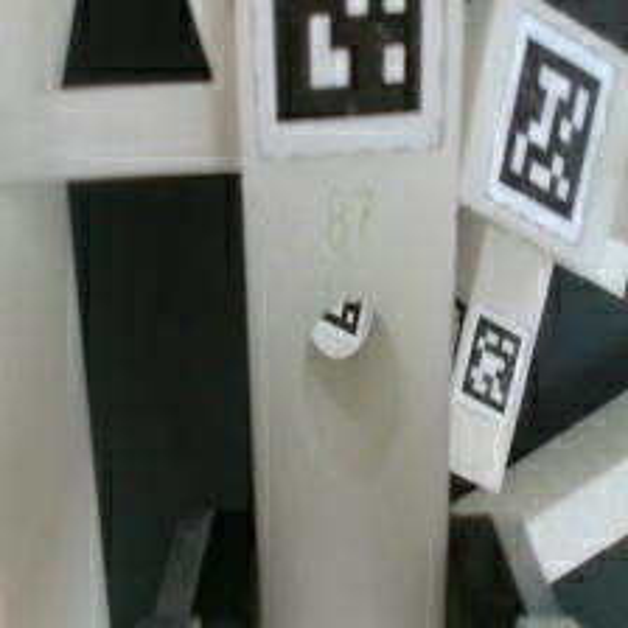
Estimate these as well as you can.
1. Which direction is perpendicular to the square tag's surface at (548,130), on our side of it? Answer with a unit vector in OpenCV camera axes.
[0.01, 0.20, -0.98]
